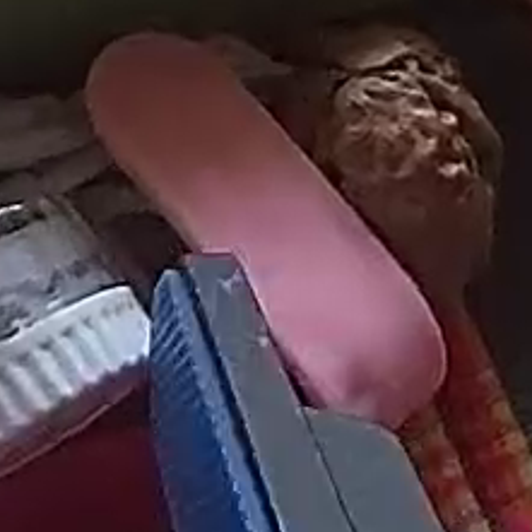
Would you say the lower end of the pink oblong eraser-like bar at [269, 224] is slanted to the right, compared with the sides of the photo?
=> yes
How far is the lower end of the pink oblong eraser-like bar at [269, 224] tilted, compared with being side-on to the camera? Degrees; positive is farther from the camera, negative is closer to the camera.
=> -5
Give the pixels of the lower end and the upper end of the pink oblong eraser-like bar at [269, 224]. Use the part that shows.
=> [421, 408] and [116, 40]
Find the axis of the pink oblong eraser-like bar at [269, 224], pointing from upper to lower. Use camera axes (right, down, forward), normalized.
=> (0.64, 0.77, -0.07)
